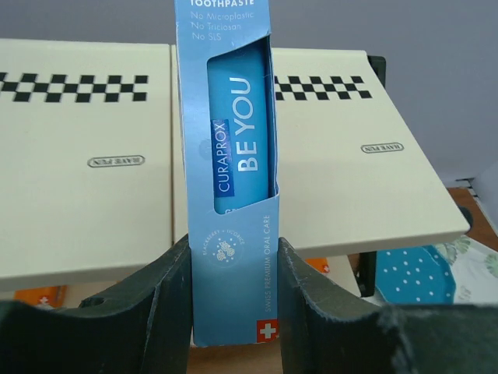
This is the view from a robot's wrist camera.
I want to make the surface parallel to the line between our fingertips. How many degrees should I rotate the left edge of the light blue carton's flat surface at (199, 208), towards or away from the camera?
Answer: Turn it away from the camera by 6 degrees
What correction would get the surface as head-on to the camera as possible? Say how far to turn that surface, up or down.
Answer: Turn it up by 7 degrees
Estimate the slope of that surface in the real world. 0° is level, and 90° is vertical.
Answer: 37 degrees
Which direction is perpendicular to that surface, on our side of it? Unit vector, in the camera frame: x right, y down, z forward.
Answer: (0.11, 0.04, -0.99)
